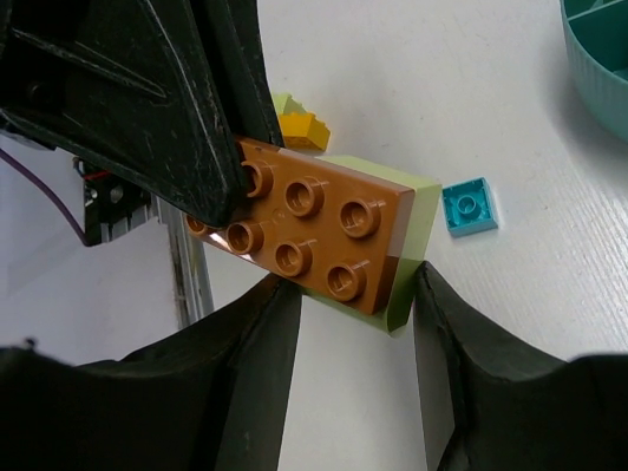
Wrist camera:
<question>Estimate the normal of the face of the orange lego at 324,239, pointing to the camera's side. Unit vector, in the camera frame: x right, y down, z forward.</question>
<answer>(-0.55, 0.12, -0.82)</answer>
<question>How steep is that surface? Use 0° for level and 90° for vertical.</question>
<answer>21°.</answer>
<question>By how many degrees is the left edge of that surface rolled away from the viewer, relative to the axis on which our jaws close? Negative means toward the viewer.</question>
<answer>26</answer>
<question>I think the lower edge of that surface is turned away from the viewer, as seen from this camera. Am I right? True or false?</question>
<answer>True.</answer>
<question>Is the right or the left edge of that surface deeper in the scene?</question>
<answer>The left edge.</answer>
